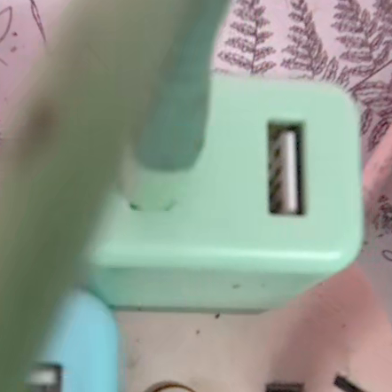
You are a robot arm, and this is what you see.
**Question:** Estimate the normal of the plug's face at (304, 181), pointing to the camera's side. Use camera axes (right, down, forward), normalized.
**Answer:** [0.11, -0.23, -0.97]

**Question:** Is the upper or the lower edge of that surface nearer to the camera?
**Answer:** lower

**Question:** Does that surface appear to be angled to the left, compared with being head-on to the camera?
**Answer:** no

